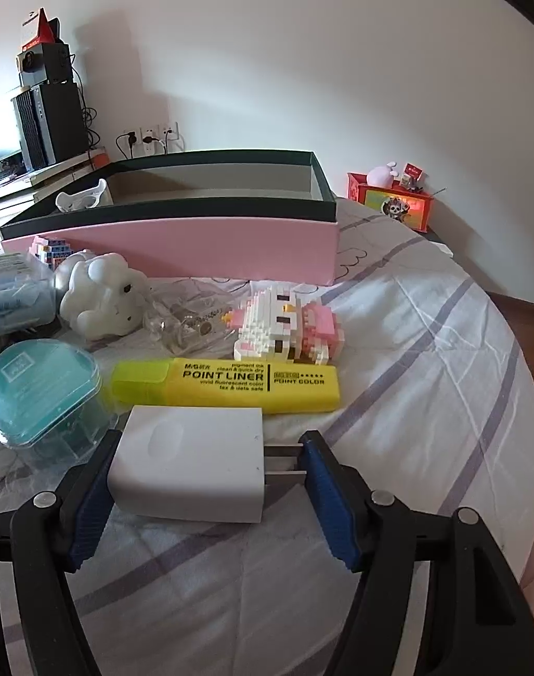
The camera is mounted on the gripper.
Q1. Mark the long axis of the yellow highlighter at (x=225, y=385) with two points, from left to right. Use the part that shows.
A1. (x=110, y=379) and (x=340, y=389)

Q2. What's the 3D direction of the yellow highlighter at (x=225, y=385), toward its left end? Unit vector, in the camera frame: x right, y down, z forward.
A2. x=-1.00, y=-0.03, z=-0.02

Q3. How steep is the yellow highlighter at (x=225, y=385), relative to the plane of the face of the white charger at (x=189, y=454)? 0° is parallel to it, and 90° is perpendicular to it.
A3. 0 degrees

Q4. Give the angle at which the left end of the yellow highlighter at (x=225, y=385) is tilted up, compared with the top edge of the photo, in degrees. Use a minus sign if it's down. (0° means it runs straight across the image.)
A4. 2

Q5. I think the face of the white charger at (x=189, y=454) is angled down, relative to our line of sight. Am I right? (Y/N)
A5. N

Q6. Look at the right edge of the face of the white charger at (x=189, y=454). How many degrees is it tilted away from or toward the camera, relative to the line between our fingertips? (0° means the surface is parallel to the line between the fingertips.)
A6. Toward by 4 degrees

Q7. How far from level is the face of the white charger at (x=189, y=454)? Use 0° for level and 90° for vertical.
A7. 7 degrees

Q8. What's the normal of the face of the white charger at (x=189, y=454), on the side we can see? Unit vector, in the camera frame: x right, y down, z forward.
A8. x=0.04, y=-0.83, z=-0.55

